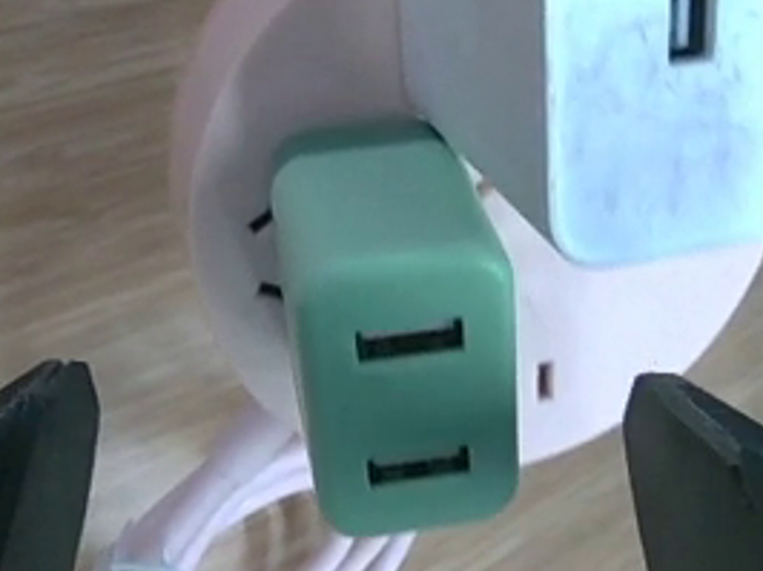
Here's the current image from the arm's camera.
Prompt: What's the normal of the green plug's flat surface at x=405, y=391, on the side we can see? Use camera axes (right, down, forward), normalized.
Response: x=0.13, y=0.40, z=-0.91

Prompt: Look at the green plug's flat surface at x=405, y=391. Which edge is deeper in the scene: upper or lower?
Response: lower

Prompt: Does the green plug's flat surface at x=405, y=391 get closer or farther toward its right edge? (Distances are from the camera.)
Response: farther

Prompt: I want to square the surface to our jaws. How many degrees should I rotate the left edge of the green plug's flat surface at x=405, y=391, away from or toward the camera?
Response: turn it away from the camera by 7°

